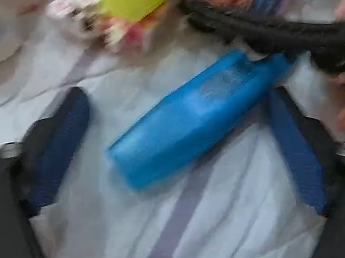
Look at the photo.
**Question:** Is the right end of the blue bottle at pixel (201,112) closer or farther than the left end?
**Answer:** Farther.

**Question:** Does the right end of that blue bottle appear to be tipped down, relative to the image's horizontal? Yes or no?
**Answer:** No.

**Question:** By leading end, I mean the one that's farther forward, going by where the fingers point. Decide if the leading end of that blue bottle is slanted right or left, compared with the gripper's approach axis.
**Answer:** Right.

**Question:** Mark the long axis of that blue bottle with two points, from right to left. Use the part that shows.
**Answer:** (278,47) and (118,171)

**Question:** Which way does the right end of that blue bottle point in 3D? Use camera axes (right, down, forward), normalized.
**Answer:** (0.78, -0.59, 0.19)

